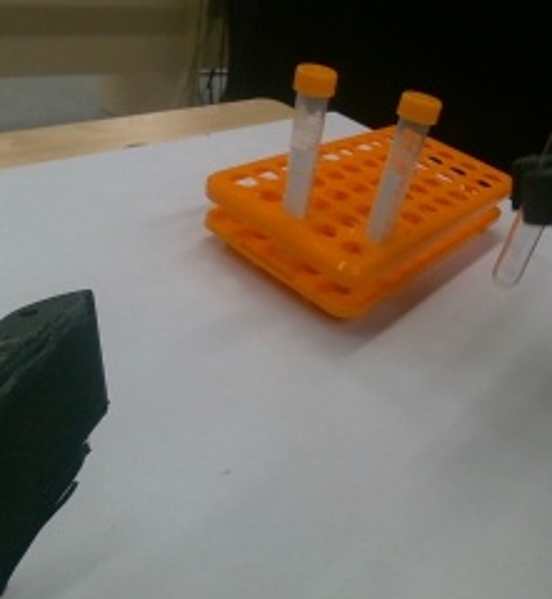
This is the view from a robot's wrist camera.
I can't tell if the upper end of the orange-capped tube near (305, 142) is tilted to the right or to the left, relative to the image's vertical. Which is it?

right

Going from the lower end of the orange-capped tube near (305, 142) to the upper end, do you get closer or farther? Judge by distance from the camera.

closer

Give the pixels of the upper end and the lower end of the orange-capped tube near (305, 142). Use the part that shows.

(318, 64) and (293, 215)

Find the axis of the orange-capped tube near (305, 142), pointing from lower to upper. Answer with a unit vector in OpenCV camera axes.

(0.13, -0.79, -0.60)

